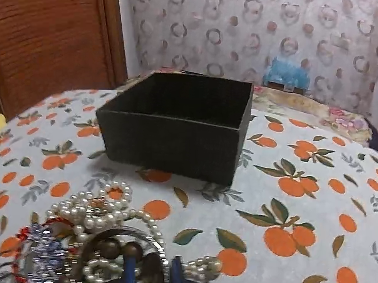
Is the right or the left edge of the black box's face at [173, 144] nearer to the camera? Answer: the right edge
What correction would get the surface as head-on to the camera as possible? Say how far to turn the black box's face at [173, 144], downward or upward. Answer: turn it upward by 35 degrees
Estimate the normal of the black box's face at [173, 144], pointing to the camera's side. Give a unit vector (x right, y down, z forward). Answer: x=-0.32, y=0.51, z=-0.80
